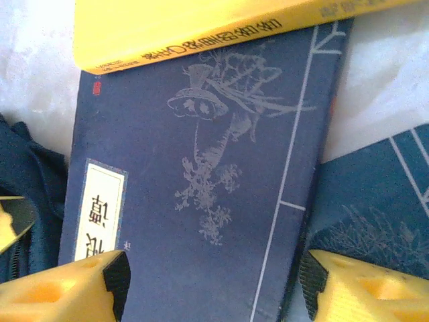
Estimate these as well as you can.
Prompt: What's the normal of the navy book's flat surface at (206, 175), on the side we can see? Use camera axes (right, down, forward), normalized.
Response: [-0.53, -0.02, -0.85]

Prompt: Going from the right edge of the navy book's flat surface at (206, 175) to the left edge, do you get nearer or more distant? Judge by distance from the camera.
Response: More distant.

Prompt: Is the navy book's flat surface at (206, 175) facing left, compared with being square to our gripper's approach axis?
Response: Yes.

